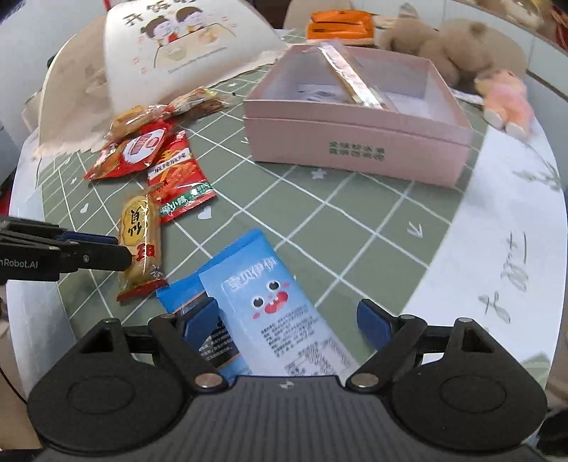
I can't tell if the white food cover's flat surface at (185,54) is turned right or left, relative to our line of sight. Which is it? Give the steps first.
Normal (right, down, forward): (0.51, 0.14, -0.85)
Result: Right
